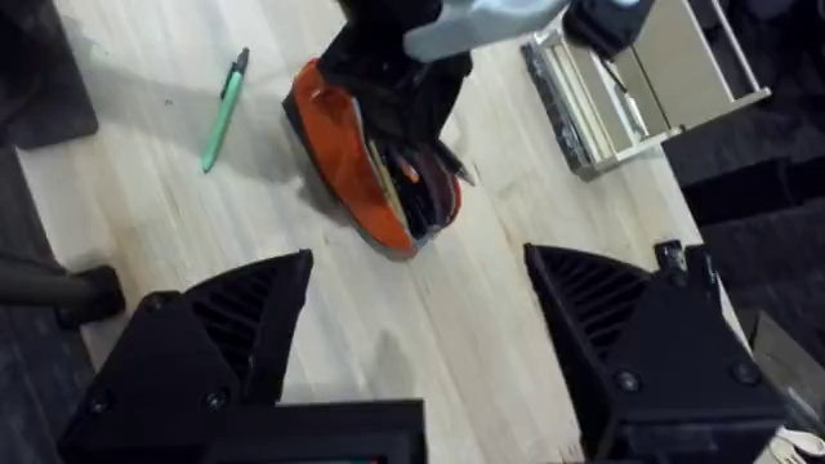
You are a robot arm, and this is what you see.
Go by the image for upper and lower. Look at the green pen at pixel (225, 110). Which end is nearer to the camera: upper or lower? Lower.
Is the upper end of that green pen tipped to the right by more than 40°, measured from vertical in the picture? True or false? False.
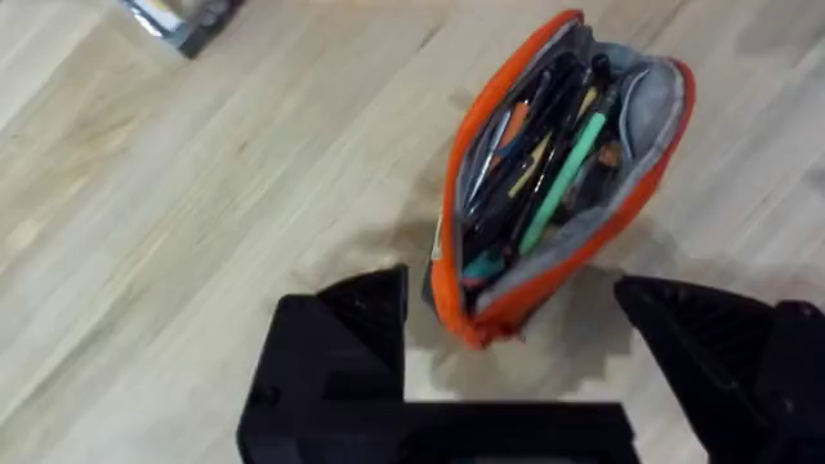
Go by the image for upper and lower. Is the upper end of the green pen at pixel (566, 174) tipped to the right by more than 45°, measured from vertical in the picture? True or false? False.
